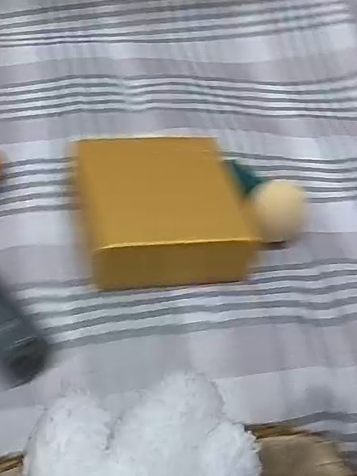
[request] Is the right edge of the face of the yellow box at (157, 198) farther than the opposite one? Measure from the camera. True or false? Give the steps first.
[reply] Normal (right, down, forward): [0.21, -0.65, -0.73]
Result: true
